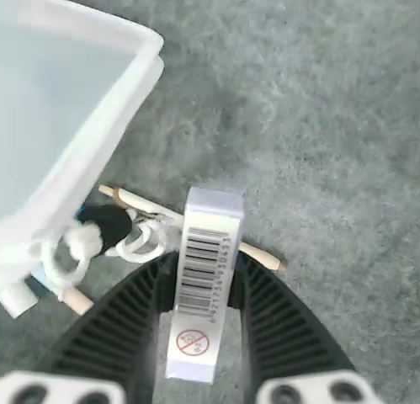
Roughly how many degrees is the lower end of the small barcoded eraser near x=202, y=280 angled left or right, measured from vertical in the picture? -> left by 10 degrees
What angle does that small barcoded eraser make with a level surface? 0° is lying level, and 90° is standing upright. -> 16 degrees
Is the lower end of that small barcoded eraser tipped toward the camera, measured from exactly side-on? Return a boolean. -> false
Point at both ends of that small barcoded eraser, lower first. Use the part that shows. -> x=185, y=380 and x=217, y=190
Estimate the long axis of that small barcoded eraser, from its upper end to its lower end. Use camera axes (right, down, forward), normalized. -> (-0.15, 0.92, 0.35)
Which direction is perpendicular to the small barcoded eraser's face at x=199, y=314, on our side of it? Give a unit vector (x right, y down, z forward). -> (-0.09, 0.31, -0.95)
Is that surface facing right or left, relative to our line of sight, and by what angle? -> left by 7 degrees
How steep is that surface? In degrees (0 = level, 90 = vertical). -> 14 degrees
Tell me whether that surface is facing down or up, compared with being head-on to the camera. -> down
